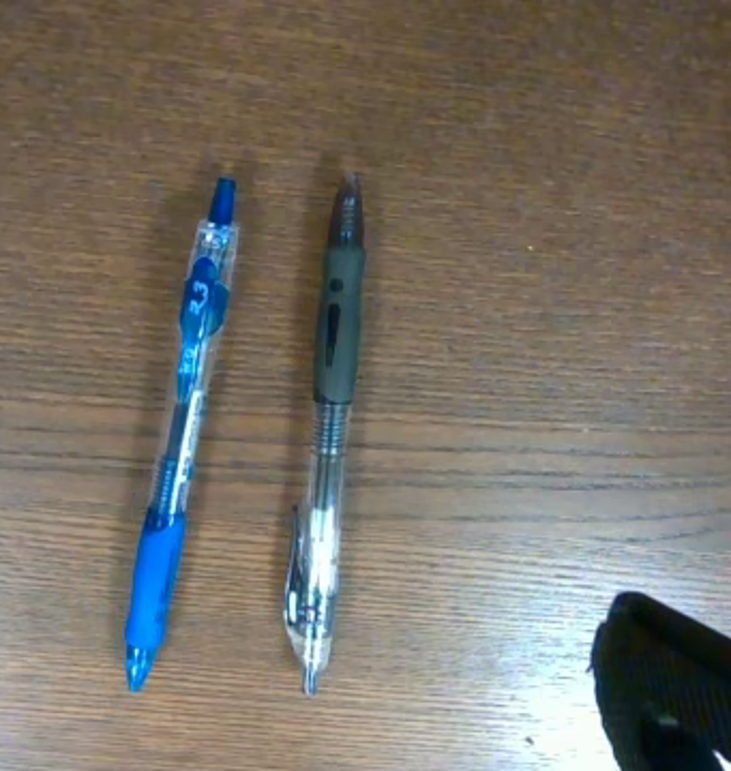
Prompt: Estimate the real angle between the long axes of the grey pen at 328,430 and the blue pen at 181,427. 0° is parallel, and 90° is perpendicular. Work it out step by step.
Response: Ends: upper 354,176; lower 302,693
Axis, lower to upper (right, down, forward): (0.11, -0.97, -0.23)
Other ends: upper 226,178; lower 134,691
Other axis, lower to upper: (0.23, -0.96, -0.19)
Result: 7°

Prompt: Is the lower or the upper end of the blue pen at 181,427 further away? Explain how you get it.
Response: Ends: lower 134,691; upper 226,178
Axis, upper to lower (right, down, forward): (-0.23, 0.96, 0.19)
Result: Lower

